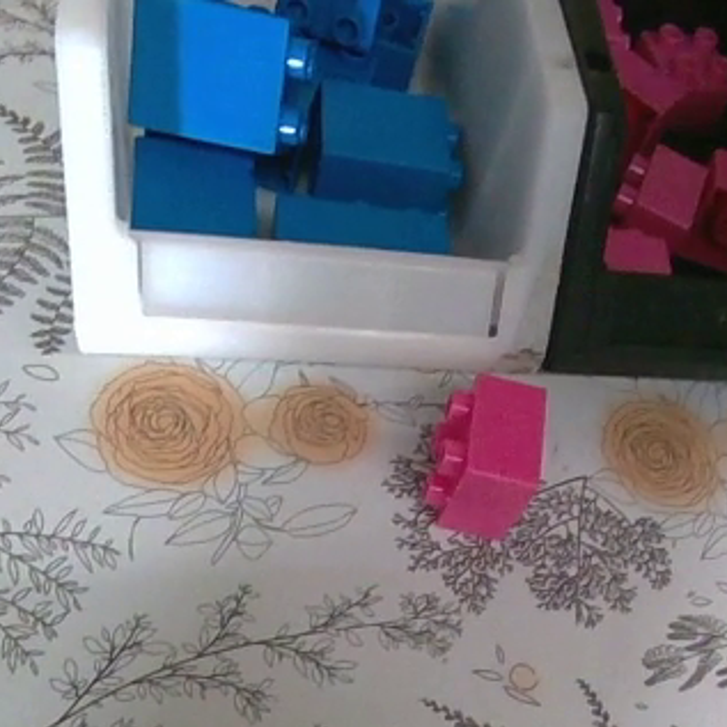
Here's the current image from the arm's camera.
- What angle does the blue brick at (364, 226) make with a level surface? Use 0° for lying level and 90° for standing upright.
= 2 deg
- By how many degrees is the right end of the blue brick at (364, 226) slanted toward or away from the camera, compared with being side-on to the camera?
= 7 deg away from the camera
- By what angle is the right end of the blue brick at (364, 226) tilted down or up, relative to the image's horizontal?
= 7 deg down
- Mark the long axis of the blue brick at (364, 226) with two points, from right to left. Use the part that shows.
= (452, 237) and (274, 215)
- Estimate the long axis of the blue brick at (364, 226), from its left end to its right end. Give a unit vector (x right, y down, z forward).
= (0.99, 0.09, 0.13)
